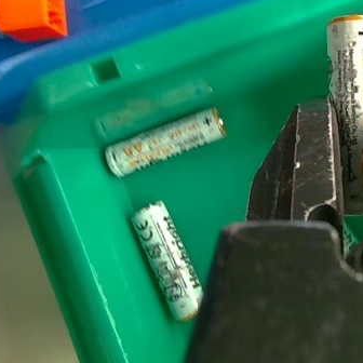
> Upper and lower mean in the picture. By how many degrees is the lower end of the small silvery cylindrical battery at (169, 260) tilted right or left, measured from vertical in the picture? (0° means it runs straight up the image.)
right by 25 degrees
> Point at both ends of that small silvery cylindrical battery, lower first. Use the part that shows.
(194, 316) and (144, 207)
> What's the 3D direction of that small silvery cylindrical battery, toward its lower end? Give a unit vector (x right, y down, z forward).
(0.41, 0.91, 0.04)
